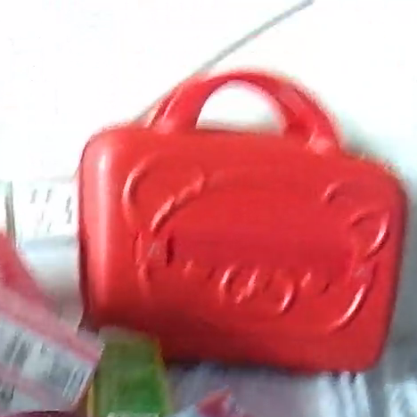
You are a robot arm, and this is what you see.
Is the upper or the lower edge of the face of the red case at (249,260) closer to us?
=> upper
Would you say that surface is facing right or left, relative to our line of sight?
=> right
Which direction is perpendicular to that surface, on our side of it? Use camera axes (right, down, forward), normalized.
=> (0.15, 0.11, -0.98)
